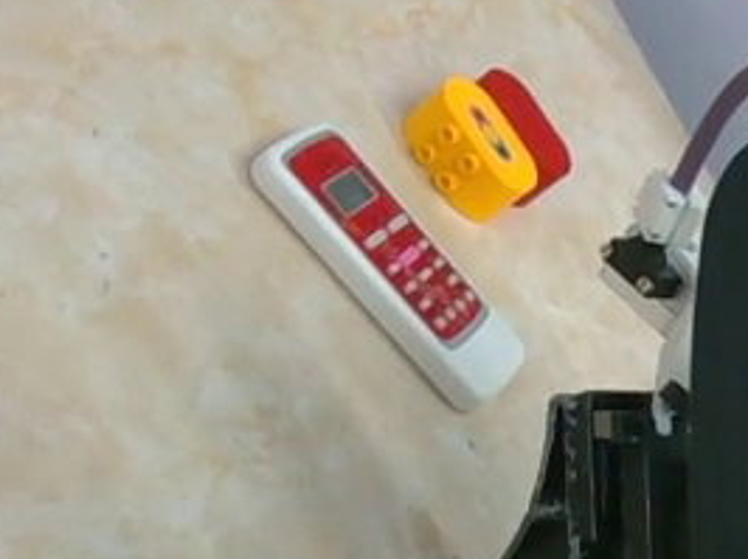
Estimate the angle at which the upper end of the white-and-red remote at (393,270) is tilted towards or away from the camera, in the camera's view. 1 degree away
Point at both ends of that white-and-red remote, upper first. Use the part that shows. (278,139) and (499,390)
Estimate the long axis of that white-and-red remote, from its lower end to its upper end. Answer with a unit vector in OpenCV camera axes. (-0.64, -0.77, 0.02)
